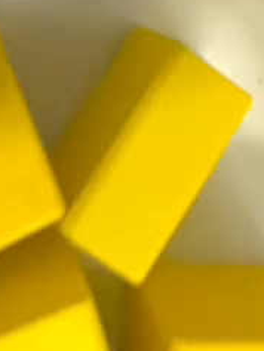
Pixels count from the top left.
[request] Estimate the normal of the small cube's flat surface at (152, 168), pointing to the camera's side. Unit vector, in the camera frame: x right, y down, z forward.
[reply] (0.21, 0.24, -0.95)
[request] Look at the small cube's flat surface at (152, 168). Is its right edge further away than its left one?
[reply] yes
